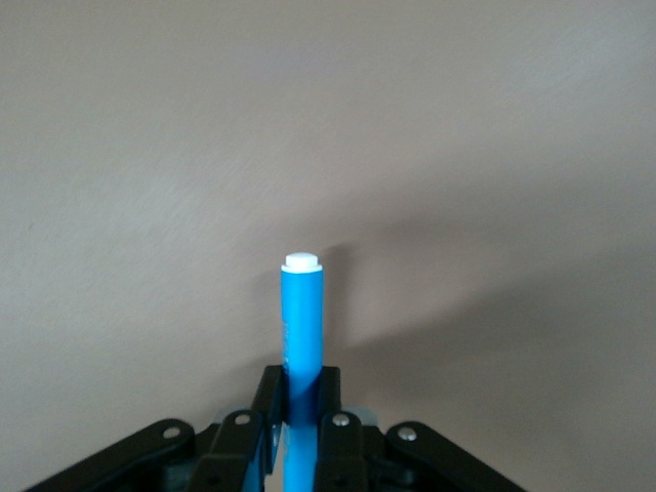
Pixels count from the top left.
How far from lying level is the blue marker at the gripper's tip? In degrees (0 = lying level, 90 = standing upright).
1°

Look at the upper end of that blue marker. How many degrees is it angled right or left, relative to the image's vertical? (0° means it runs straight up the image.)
1° right

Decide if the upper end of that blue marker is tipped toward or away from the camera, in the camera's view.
toward the camera

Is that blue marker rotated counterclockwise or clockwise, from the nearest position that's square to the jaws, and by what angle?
2° clockwise

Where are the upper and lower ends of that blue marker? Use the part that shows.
<303, 252> and <301, 491>

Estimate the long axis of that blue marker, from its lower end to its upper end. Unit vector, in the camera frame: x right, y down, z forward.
(0.02, -1.00, -0.07)

